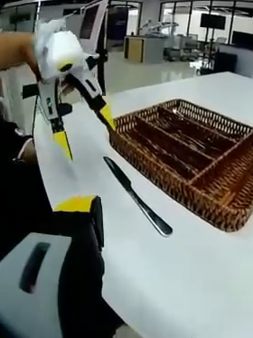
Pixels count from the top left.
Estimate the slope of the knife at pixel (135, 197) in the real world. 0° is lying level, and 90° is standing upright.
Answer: 0 deg
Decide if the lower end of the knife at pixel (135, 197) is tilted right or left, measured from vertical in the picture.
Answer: right
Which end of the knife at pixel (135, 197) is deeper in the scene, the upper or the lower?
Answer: the upper end
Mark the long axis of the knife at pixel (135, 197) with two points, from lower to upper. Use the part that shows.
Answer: (169, 235) and (106, 155)
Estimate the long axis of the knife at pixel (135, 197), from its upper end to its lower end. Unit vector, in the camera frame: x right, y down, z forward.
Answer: [0.43, 0.56, -0.71]
